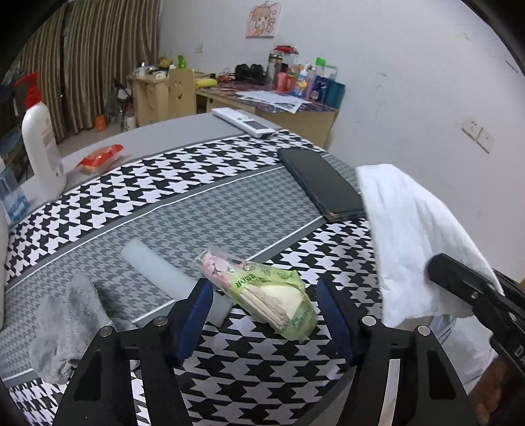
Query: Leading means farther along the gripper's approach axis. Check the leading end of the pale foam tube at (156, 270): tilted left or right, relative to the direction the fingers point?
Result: left
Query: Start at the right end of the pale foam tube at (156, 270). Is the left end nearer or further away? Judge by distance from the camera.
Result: further away
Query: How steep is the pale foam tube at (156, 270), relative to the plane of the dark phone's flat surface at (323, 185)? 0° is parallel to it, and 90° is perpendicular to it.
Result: 2°
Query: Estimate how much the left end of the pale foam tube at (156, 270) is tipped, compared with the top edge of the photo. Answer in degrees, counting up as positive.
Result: 39
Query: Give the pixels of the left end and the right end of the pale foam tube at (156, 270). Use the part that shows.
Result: (126, 243) and (189, 294)
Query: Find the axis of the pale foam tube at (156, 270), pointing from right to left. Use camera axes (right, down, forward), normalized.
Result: (-0.87, -0.44, 0.22)
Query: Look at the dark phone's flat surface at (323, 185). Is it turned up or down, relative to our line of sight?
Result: up
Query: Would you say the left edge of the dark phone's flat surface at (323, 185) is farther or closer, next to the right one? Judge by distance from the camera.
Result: closer
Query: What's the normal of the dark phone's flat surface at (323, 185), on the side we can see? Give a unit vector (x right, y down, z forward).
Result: (0.15, -0.72, -0.68)
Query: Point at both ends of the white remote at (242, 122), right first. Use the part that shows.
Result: (271, 137) and (213, 108)
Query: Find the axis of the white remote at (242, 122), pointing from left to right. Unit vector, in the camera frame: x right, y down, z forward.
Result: (0.65, 0.60, -0.47)
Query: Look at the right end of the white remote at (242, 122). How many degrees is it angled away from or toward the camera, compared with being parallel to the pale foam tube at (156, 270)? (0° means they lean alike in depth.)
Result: 20° toward
